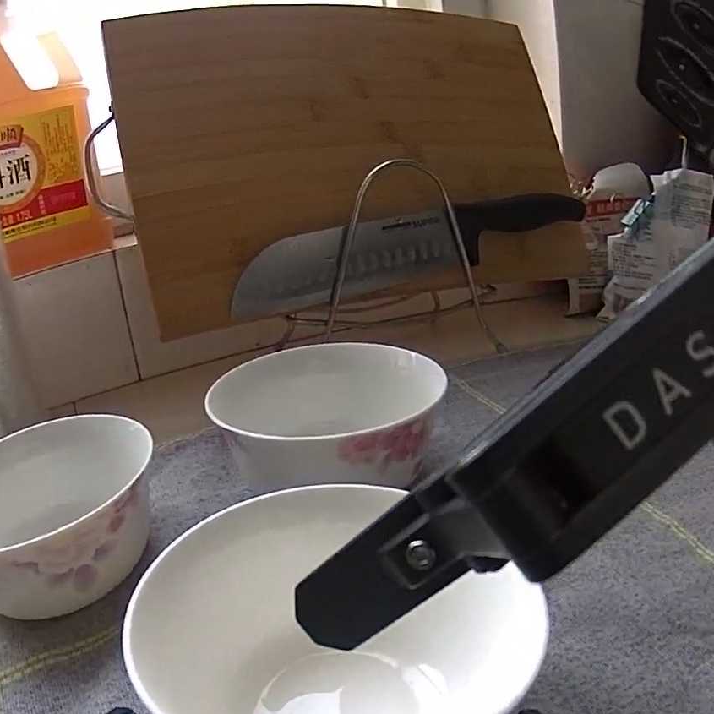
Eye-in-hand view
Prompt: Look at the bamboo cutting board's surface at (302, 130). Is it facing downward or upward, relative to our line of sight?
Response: up

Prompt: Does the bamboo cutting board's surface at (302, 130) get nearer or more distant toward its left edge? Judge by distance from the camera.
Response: nearer

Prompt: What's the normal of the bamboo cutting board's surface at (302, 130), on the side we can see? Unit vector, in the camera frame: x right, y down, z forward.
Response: x=0.38, y=-0.10, z=-0.92

